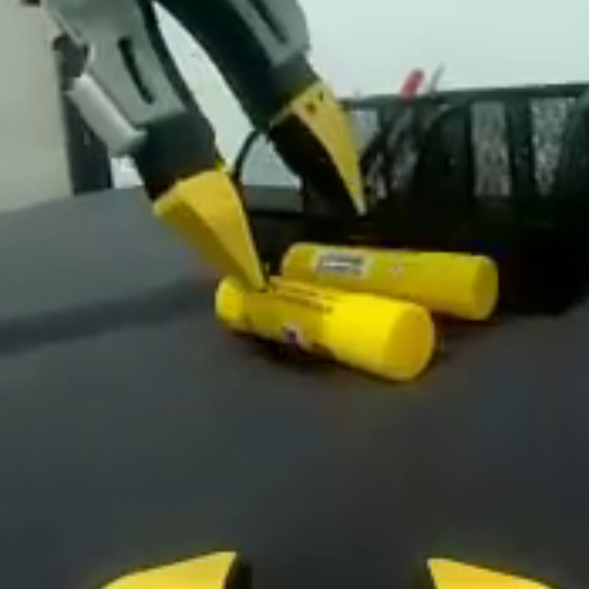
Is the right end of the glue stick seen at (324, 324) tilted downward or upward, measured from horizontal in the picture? down
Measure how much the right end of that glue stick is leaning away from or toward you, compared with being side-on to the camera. toward by 46 deg
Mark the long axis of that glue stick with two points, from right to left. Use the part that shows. (433, 347) and (215, 299)
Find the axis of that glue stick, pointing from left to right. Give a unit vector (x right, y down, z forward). x=0.67, y=0.13, z=-0.73
